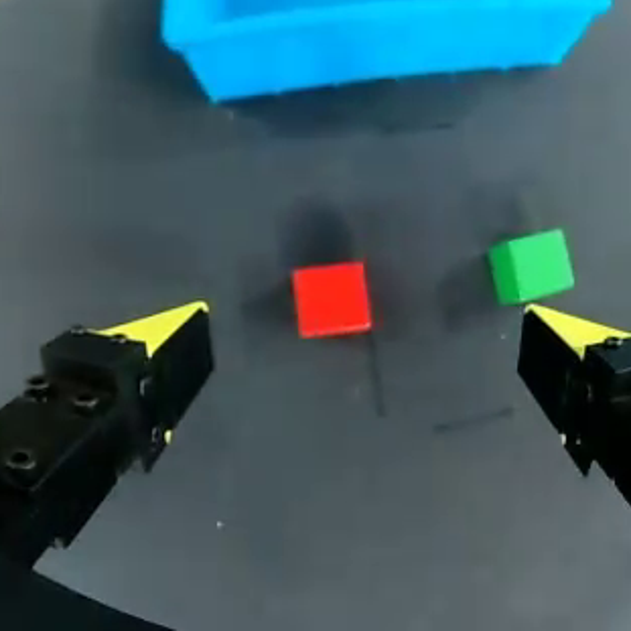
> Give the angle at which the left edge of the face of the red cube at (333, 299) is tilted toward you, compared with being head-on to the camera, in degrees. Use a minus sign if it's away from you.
-3
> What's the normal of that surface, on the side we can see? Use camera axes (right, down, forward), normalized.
(-0.09, 0.02, -1.00)
